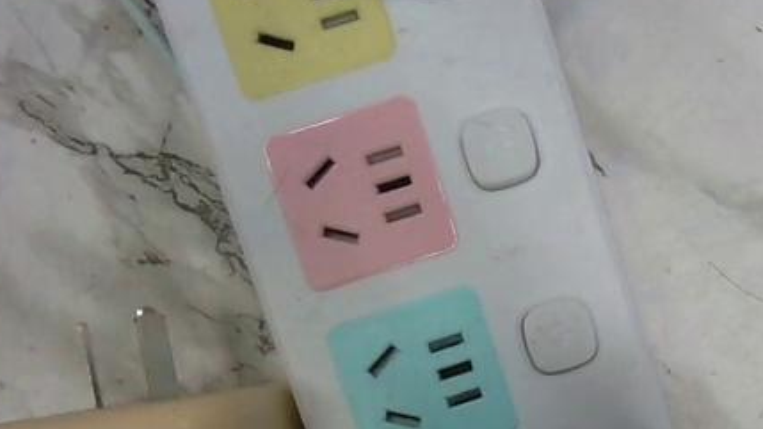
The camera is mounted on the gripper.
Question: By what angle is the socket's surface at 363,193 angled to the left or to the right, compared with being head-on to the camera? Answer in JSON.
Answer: {"direction": "left", "degrees": 13}

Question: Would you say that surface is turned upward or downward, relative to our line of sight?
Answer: Up.

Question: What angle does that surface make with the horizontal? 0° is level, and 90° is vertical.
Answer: 1 degree.

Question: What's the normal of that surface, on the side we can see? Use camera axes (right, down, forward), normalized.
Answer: x=-0.19, y=-0.17, z=-0.97

